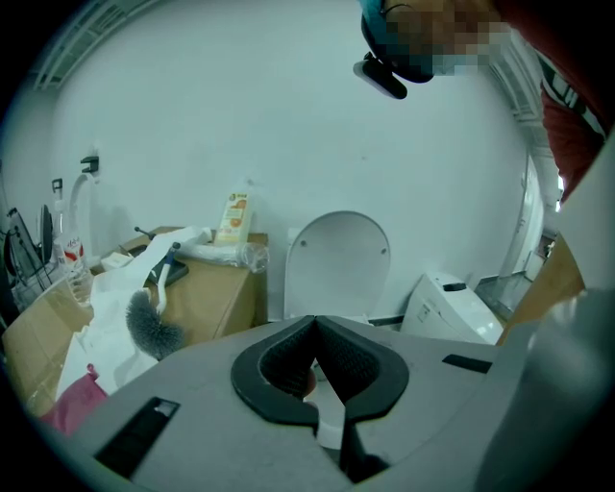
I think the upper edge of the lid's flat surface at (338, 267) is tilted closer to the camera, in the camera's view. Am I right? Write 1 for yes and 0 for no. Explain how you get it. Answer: Normal (right, down, forward): (0.09, 0.30, -0.95)
Result: 1
